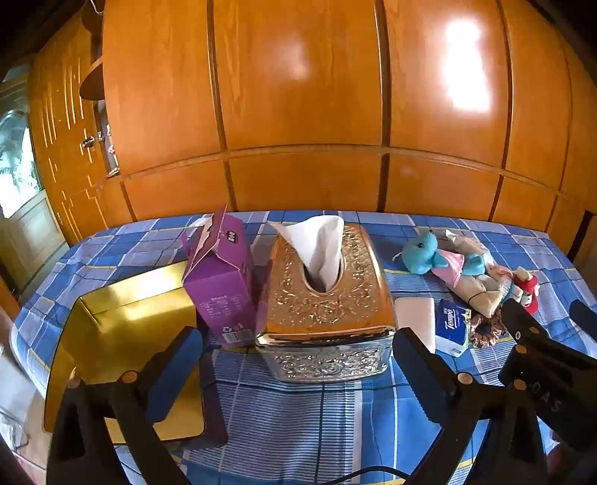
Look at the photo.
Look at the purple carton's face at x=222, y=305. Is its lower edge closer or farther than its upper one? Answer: farther
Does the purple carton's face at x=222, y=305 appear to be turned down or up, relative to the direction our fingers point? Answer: down
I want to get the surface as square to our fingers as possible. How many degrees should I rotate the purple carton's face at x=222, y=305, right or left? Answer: turn it 12° left
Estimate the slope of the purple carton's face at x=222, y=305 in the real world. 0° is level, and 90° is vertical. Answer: 88°
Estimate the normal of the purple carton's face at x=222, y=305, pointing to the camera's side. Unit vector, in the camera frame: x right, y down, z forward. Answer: [0.21, 0.51, -0.84]
